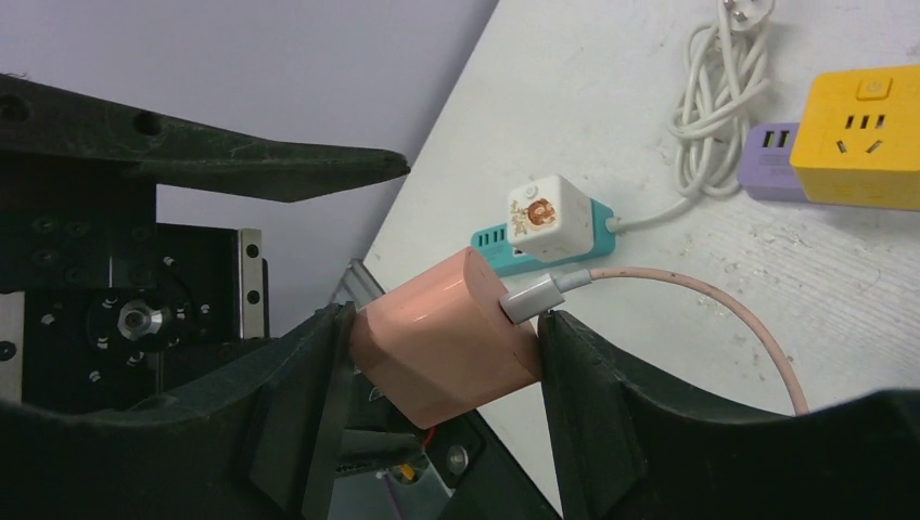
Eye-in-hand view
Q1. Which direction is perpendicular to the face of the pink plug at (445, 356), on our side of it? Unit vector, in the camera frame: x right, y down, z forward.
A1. x=-0.10, y=0.42, z=-0.90

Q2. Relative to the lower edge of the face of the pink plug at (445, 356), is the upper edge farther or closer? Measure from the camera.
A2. Closer

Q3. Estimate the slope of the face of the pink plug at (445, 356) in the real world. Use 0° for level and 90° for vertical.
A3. 55 degrees

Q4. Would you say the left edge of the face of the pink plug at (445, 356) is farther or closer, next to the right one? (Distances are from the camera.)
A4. Farther

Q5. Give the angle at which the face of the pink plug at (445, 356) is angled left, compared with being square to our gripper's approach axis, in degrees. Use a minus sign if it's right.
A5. 7

